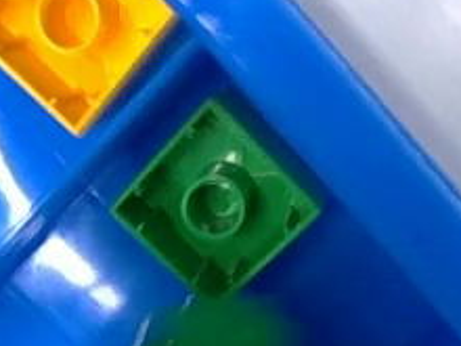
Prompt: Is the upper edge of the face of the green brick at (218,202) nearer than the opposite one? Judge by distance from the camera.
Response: yes

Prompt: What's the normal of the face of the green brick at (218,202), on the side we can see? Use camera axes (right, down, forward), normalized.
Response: (-0.26, 0.23, -0.94)

